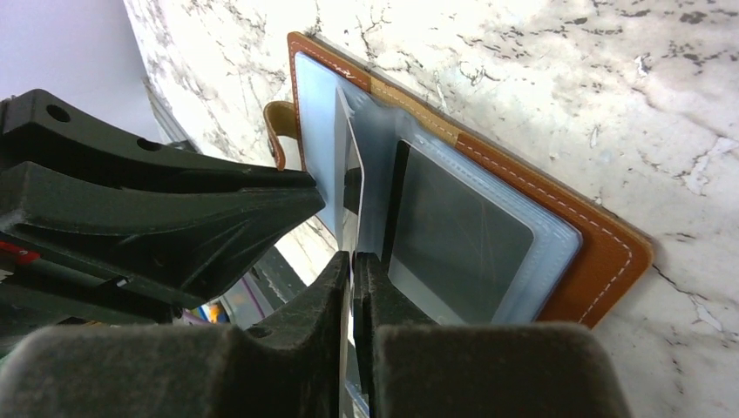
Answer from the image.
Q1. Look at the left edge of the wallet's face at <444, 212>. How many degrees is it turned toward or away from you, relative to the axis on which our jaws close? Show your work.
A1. Normal (right, down, forward): x=-0.80, y=0.34, z=-0.50
Line between the fingertips: x=1.00, y=-0.01, z=0.00
Result: 53 degrees away from me

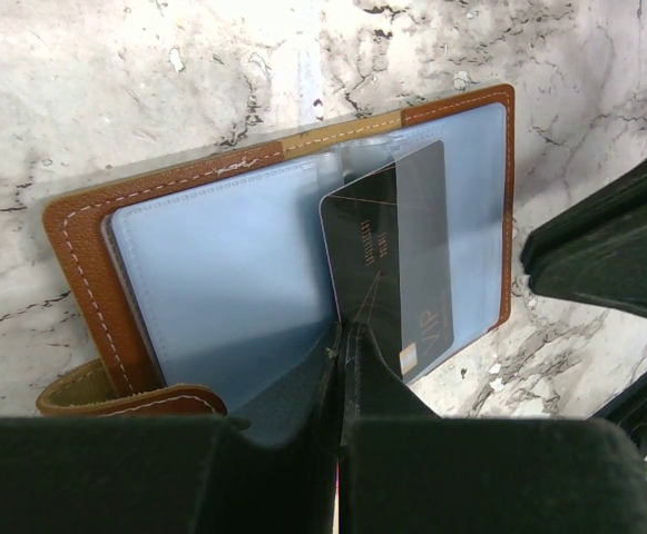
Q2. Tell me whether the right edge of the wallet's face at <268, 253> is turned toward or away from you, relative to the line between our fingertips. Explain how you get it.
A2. Normal (right, down, forward): x=0.56, y=0.20, z=-0.81
Line between the fingertips: x=1.00, y=0.00, z=-0.08
Result: Away from me

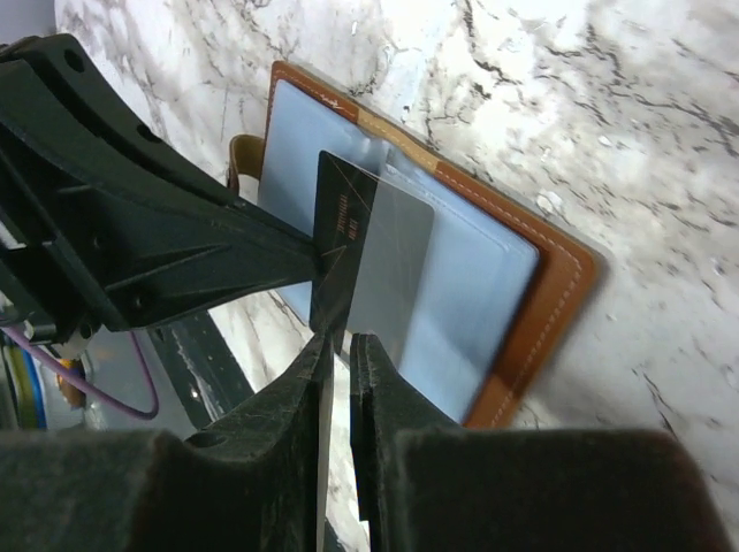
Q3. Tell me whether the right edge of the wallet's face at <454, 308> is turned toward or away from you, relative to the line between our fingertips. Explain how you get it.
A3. Normal (right, down, forward): x=-0.70, y=0.22, z=-0.68
Line between the fingertips: x=1.00, y=-0.01, z=0.01
Result: Toward me

